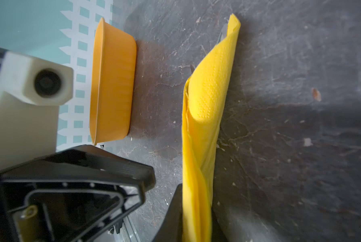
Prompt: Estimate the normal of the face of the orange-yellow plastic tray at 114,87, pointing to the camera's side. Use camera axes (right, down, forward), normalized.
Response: (0.73, 0.22, -0.65)

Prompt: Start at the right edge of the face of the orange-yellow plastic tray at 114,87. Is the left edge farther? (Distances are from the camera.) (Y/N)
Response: N

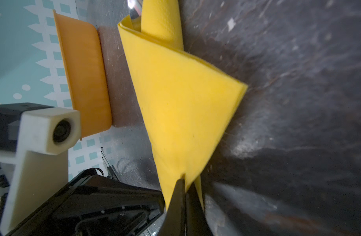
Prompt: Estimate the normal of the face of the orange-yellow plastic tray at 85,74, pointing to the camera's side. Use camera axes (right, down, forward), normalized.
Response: (0.76, 0.06, -0.65)

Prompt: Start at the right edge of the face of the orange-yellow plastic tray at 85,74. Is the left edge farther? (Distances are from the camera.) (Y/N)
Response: N

